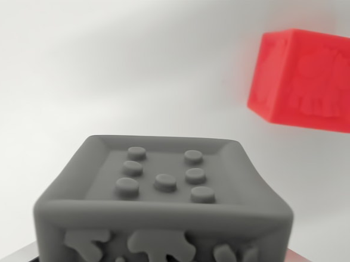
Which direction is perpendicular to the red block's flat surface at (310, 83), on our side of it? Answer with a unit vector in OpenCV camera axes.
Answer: (0.02, 0.16, -0.99)
